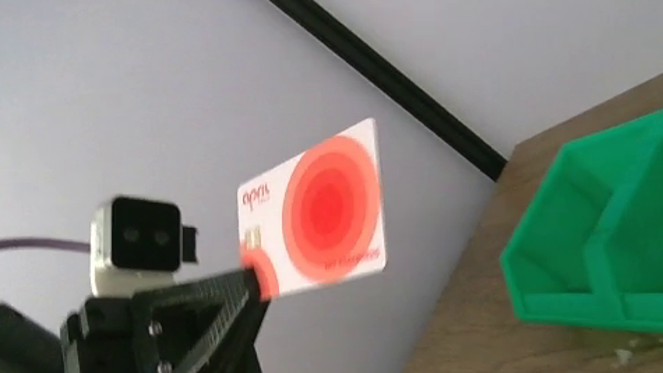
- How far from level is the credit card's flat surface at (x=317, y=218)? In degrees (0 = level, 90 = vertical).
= 38°
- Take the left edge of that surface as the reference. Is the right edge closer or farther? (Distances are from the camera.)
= Closer
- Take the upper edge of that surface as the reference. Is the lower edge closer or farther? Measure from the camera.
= Closer
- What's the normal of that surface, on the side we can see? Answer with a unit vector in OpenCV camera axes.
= [-0.72, -0.18, -0.67]
